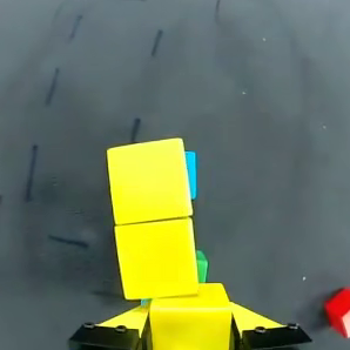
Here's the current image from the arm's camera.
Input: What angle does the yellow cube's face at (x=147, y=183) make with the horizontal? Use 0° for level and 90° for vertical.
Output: 1°
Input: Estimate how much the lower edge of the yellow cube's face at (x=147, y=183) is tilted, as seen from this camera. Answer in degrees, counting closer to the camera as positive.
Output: 4
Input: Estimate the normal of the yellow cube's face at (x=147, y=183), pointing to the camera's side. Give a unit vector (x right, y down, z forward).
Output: (-0.01, -0.11, -0.99)
